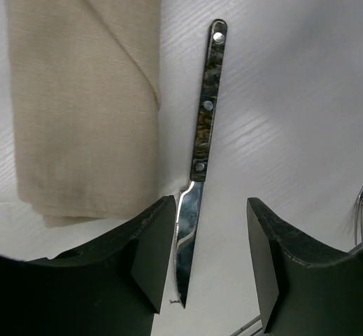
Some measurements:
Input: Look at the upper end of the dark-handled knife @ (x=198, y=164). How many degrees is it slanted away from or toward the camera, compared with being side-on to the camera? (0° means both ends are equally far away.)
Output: 18° toward
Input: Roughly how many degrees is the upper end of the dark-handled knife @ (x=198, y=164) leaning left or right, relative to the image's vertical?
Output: 9° right
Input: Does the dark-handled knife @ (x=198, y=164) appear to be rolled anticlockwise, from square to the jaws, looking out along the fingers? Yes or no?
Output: No
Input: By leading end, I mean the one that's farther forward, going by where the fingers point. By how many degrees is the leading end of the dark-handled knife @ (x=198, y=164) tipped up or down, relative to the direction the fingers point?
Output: 54° up
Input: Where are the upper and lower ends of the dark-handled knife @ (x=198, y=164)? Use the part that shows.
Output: (x=221, y=19) and (x=175, y=306)
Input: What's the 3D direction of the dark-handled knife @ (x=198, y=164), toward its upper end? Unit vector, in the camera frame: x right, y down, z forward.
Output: [0.14, -0.96, -0.26]
